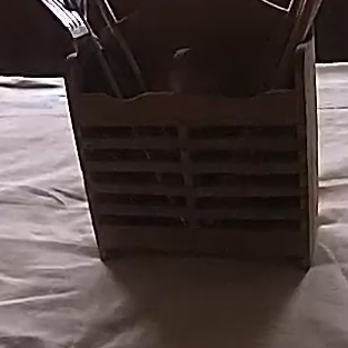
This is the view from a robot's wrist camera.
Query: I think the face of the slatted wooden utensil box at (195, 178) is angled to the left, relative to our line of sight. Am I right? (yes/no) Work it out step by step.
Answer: Normal (right, down, forward): (-0.25, 0.43, -0.87)
Result: yes
